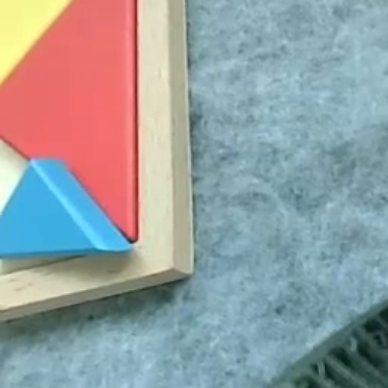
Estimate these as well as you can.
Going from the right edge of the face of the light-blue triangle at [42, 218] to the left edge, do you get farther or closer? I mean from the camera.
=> Farther.
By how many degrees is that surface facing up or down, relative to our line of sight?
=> 0°.
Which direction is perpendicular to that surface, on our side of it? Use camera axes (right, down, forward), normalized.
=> x=-0.71, y=-0.02, z=-0.71
